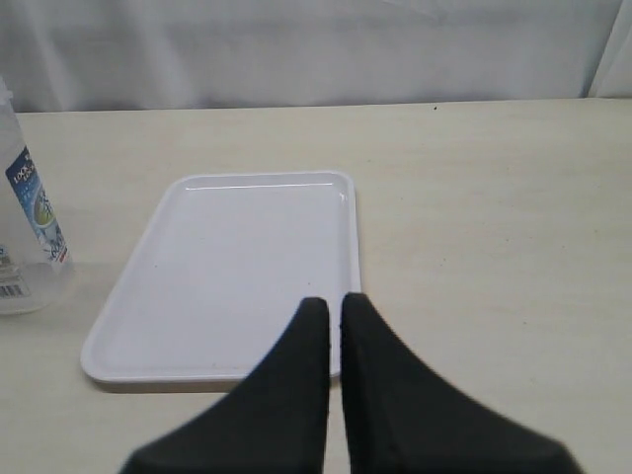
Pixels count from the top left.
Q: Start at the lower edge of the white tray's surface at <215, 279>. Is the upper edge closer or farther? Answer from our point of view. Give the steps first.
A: Normal (right, down, forward): [-0.03, -0.78, -0.62]
Result: farther
